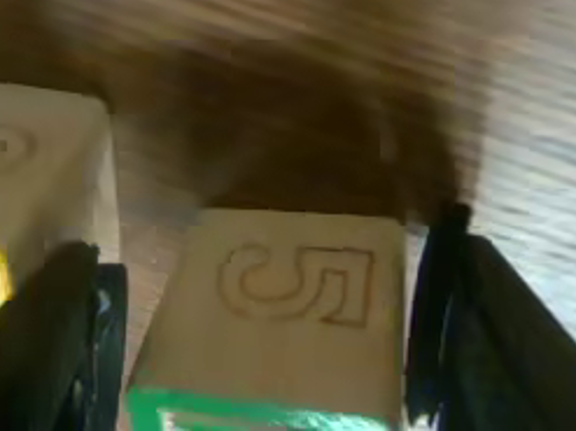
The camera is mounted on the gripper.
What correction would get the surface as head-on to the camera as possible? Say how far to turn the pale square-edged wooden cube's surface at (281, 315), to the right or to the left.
Turn it to the right by 1 degree.
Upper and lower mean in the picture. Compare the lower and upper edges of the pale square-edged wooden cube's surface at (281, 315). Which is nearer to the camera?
The lower edge.
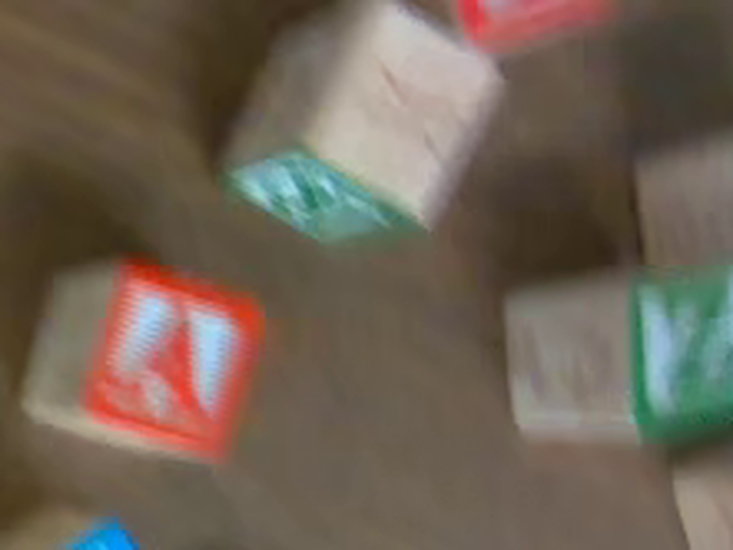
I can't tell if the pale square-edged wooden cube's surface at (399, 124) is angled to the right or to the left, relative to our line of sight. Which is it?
To the right.
